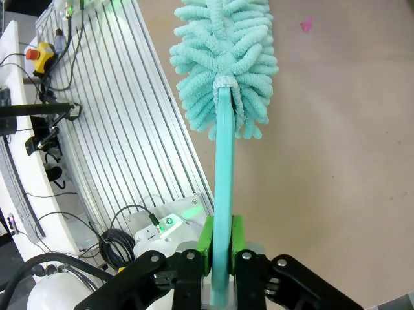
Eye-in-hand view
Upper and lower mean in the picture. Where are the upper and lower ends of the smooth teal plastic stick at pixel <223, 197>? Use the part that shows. <225, 88> and <218, 306>
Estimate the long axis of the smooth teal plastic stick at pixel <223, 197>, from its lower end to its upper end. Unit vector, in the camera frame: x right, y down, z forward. [0.04, -0.98, 0.17]
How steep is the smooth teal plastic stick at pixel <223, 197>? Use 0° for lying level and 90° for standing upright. 20°
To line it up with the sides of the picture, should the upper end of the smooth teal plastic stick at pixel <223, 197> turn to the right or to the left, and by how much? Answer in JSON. {"turn": "left", "degrees": 2}
